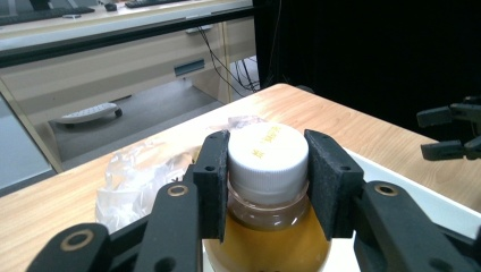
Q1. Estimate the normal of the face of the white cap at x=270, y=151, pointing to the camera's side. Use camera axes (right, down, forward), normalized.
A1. [-0.02, -0.82, -0.57]

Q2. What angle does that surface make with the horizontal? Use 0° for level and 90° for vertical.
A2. 3 degrees

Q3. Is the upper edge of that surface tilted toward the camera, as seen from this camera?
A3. no

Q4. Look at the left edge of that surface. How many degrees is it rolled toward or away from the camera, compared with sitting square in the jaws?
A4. 1 degree away

